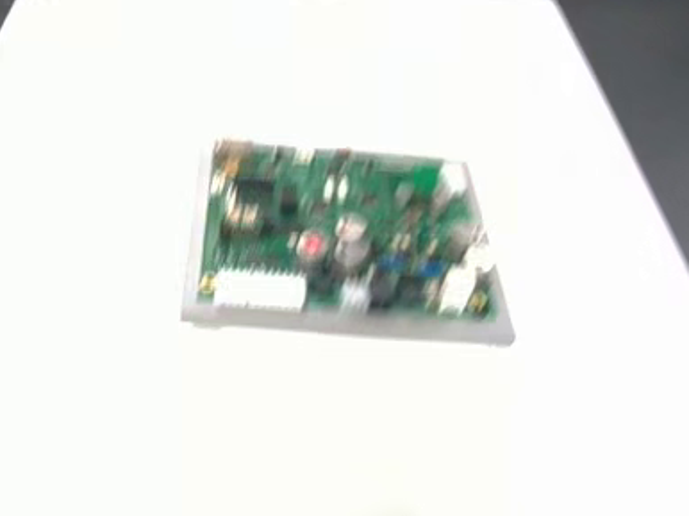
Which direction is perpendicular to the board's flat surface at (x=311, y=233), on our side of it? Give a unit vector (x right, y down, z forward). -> (0.17, -0.70, -0.70)
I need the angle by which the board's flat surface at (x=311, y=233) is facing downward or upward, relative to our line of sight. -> 47° up
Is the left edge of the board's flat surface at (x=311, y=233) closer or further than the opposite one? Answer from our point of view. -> closer
